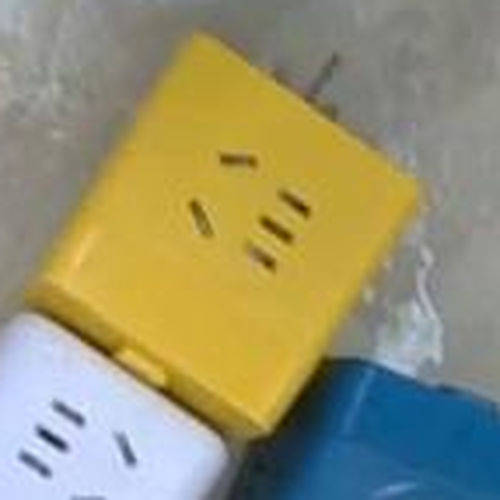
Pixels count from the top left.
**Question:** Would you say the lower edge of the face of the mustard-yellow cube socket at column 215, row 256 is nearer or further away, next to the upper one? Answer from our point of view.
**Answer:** Nearer

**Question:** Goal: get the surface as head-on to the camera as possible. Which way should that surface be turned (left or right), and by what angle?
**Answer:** Turn it 13 deg left

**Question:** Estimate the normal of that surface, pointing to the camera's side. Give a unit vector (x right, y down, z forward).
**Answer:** [0.25, -0.18, -0.95]

